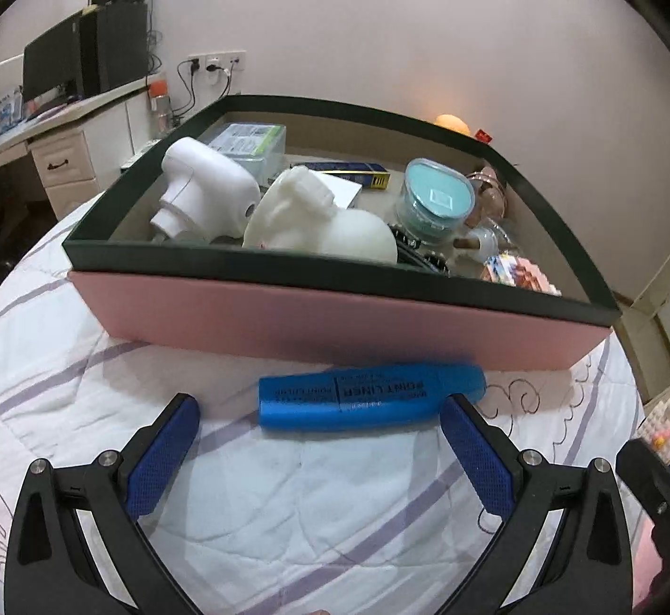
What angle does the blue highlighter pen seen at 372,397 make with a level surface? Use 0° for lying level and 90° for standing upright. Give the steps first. Ends: right 484,376; left 258,409
Axis, left to right (right, down, forward): (0.97, -0.05, 0.22)
Up: (0.18, -0.60, -0.78)
Result: 2°
